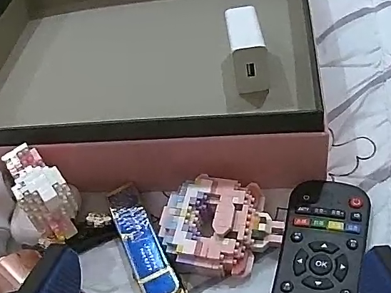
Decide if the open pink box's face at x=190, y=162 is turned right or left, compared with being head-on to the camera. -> left
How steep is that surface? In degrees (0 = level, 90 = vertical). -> 88 deg
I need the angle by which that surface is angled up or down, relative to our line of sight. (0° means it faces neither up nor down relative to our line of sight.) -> down by 51 deg
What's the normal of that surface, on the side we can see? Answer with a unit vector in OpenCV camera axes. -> [-0.10, 0.75, -0.66]
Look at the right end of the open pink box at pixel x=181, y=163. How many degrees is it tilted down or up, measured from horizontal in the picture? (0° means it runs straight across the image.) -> up by 2 deg
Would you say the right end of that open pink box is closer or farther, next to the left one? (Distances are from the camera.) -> closer
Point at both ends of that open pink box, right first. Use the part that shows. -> x=327, y=156 and x=36, y=167
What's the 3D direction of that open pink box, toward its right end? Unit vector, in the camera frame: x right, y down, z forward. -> [0.98, -0.05, -0.21]
